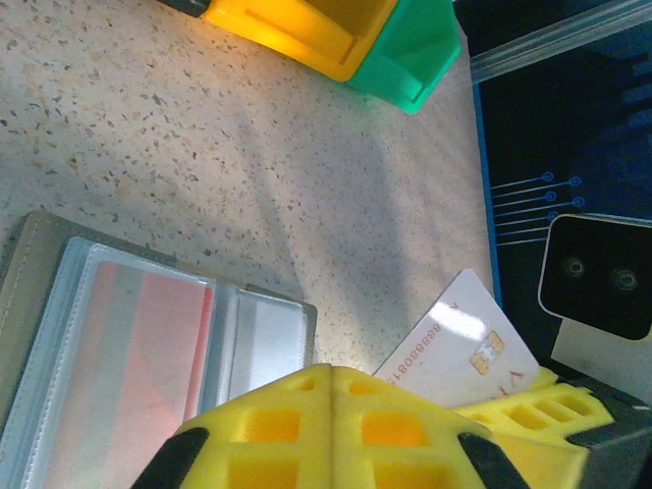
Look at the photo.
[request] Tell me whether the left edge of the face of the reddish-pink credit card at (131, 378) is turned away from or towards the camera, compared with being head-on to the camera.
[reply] towards
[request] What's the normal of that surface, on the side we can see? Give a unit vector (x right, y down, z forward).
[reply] x=0.79, y=-0.14, z=-0.60
